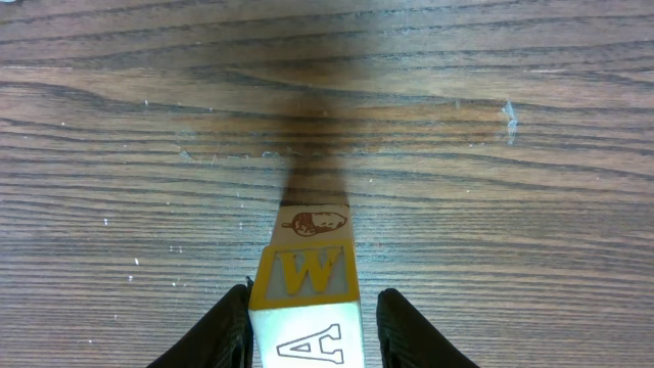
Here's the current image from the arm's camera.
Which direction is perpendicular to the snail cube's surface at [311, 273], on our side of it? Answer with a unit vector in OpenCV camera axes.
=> x=-0.02, y=-0.94, z=-0.35
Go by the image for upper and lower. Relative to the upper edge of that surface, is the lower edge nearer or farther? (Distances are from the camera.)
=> Nearer.
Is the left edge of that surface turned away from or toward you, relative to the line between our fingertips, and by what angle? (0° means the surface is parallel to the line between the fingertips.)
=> 2 deg away from me.
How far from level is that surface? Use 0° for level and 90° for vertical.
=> 87 deg.
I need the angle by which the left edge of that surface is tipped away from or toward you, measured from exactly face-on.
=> 4 deg away from me.
